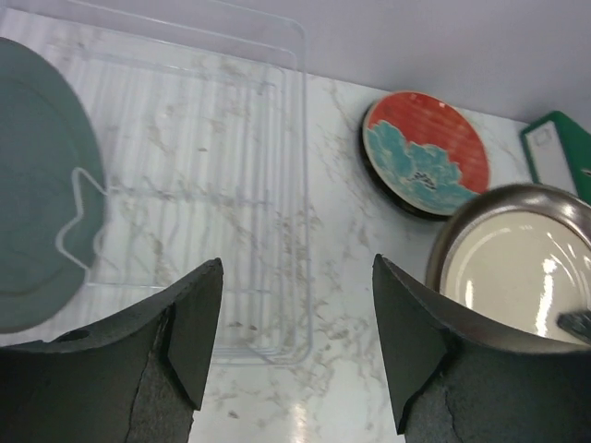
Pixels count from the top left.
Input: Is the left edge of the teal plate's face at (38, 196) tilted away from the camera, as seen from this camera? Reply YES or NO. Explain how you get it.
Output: Normal (right, down, forward): [1.00, 0.02, -0.08]
Result: NO
